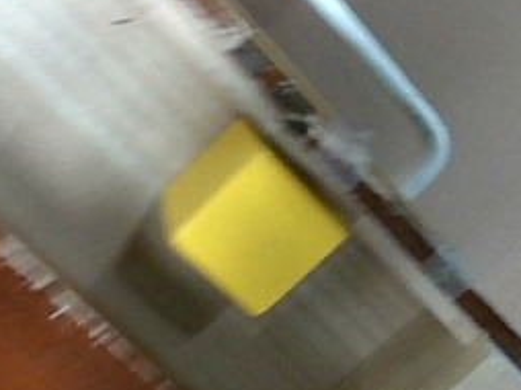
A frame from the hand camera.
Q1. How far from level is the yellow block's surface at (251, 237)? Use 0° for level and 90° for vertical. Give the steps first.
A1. Normal (right, down, forward): x=0.10, y=0.43, z=-0.90
Up: x=0.18, y=0.37, z=-0.91
Result: 6 degrees

